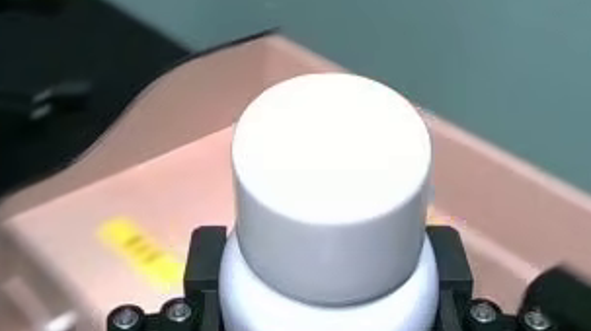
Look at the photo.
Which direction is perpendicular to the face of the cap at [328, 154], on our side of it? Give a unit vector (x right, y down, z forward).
[-0.03, -0.64, -0.77]
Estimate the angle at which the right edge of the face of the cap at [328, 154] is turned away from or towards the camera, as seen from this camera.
0°
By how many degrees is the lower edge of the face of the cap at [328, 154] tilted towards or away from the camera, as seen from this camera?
Towards the camera by 41°
